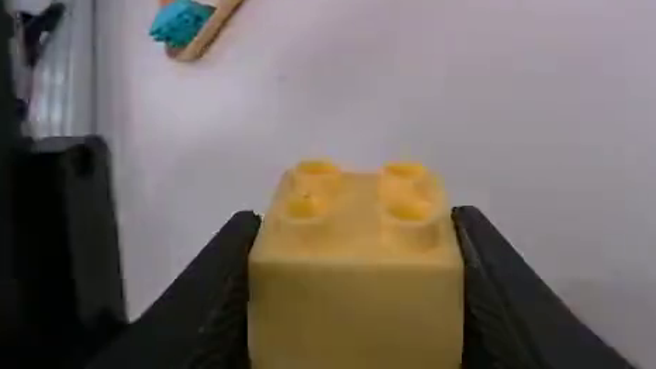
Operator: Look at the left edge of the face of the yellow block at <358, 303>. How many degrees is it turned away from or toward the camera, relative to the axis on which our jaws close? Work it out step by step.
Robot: Normal (right, down, forward): x=-0.06, y=0.37, z=-0.93
Line between the fingertips: x=1.00, y=0.00, z=-0.06
Result: 0°
